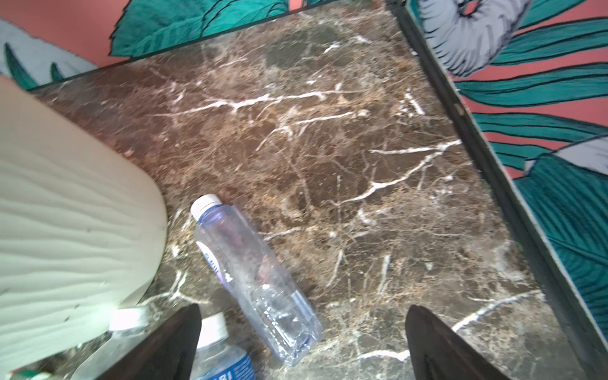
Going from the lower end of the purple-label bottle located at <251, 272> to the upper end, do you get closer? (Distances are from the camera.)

No.

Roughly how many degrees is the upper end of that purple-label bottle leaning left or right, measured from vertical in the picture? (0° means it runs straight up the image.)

35 degrees left.

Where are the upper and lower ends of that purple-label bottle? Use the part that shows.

<198, 197> and <308, 353>

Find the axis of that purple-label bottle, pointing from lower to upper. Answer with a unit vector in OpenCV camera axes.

x=-0.66, y=-0.71, z=0.26

